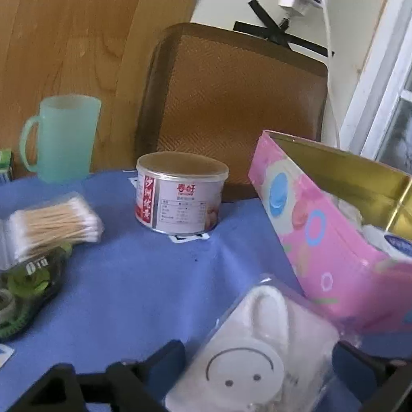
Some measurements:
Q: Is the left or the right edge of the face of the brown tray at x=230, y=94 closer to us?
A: Left
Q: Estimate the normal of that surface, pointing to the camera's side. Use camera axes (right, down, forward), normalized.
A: [0.41, 0.33, -0.85]
